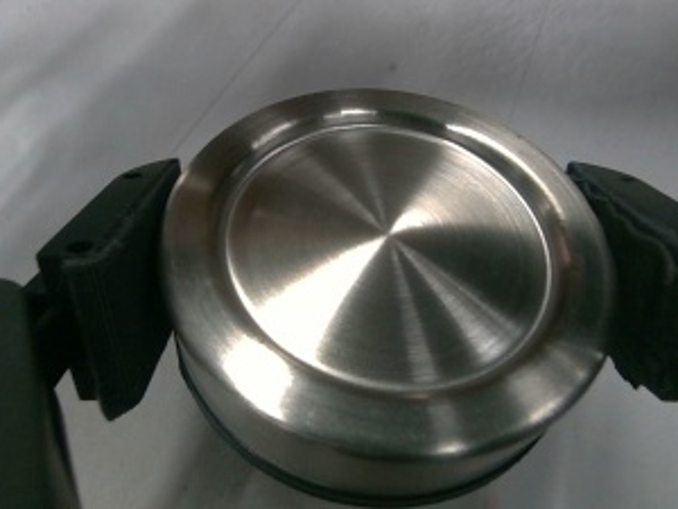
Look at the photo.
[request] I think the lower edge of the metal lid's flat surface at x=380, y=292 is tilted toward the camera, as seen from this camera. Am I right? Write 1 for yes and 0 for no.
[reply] 1
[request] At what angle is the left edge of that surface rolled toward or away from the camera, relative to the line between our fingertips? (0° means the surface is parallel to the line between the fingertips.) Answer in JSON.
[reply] {"direction": "toward", "degrees": 3}
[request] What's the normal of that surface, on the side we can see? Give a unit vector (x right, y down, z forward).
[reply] (0.05, -0.54, -0.84)
